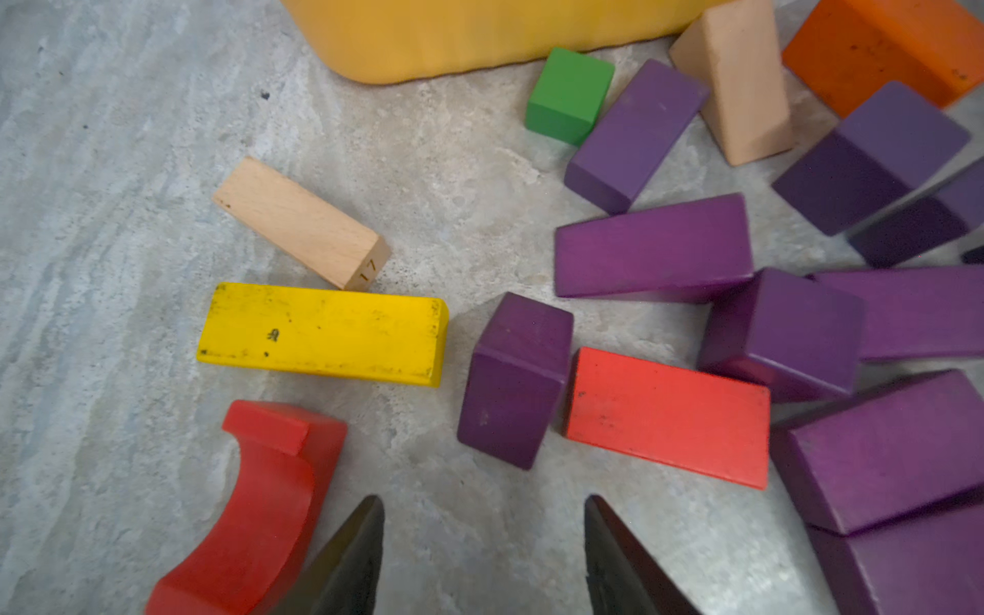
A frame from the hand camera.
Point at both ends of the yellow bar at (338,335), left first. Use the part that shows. (202,320) and (445,348)
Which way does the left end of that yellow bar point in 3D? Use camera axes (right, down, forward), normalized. (-0.99, -0.10, 0.08)
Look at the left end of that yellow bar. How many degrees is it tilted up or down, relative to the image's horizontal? Up by 7°
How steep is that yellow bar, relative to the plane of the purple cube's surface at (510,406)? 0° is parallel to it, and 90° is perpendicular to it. 6°
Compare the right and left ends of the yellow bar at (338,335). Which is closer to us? The right end
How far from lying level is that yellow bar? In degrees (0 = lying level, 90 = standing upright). 0°
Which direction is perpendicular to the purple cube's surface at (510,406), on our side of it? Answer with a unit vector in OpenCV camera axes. (-0.23, 0.39, -0.89)
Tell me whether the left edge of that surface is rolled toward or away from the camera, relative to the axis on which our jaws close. Away from the camera
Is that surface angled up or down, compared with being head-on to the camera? Down
